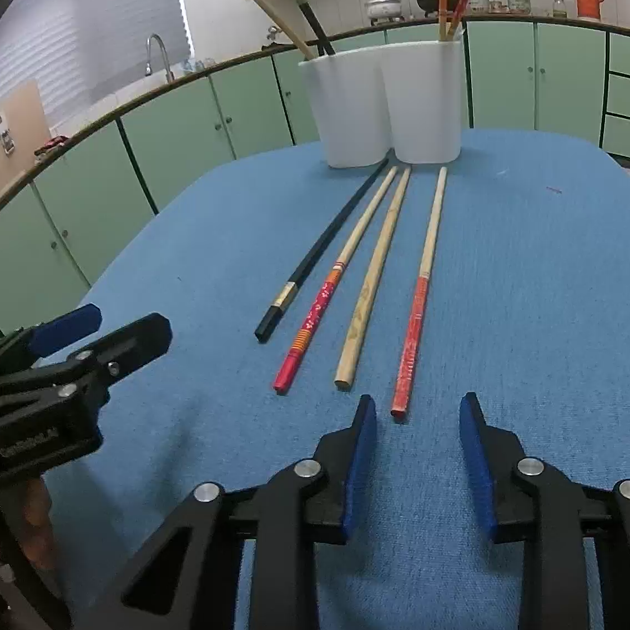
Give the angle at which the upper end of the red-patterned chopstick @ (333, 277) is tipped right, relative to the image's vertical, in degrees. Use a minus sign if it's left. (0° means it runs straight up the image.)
27
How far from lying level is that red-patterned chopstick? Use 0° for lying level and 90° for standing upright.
1 degree.
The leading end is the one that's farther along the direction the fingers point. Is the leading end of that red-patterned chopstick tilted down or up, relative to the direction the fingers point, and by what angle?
32 degrees up.
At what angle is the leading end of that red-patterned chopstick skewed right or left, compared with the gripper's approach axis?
11 degrees right.
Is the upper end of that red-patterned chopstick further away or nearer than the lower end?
Further away.
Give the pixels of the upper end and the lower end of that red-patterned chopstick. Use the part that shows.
(396, 166) and (278, 393)
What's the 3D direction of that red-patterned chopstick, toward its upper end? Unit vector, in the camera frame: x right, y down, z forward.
(0.36, -0.72, 0.59)
